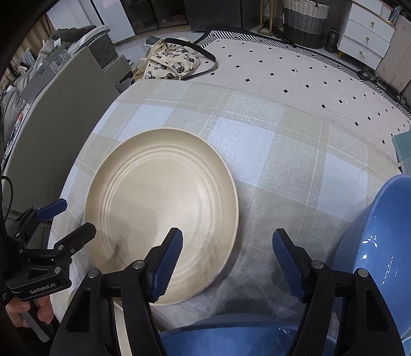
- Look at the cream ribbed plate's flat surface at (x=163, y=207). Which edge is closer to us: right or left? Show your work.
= Normal (right, down, forward): (-0.20, -0.34, -0.92)
Result: the right edge
